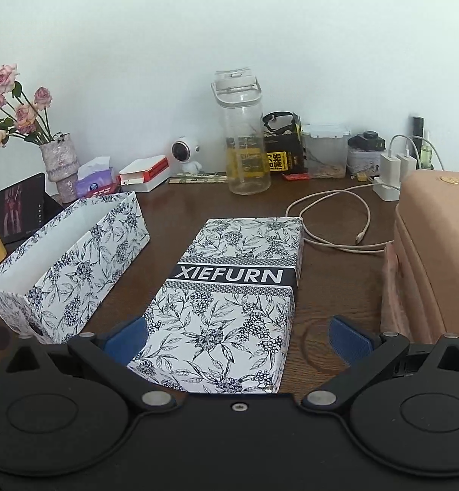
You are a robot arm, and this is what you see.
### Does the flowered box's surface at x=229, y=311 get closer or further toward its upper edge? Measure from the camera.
further

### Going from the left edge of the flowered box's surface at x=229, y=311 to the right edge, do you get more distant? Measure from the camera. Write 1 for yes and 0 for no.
0

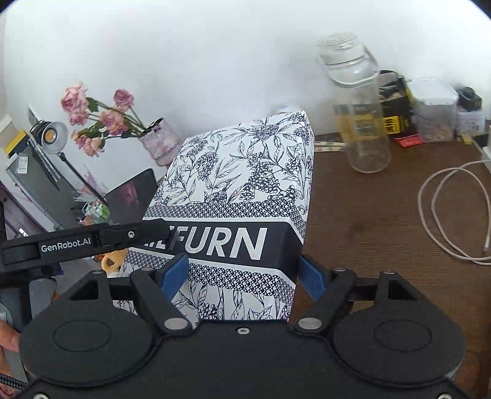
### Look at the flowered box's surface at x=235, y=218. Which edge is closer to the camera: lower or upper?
lower

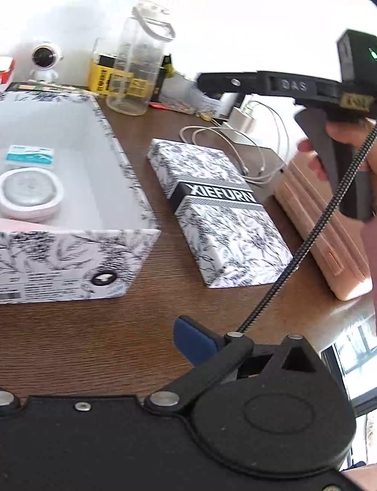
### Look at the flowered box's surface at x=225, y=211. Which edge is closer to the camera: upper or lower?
lower

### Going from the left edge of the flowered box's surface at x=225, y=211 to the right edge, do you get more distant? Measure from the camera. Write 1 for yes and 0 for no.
1

